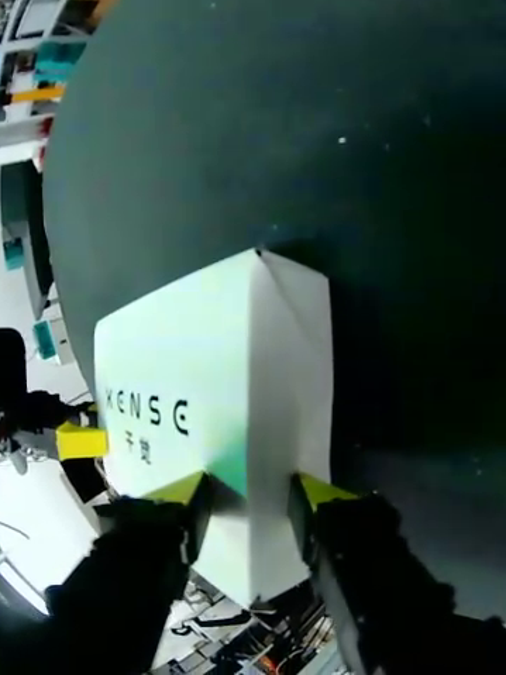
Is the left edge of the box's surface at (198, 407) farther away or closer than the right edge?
Farther away
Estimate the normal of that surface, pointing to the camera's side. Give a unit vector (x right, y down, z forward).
x=-0.70, y=-0.01, z=-0.72
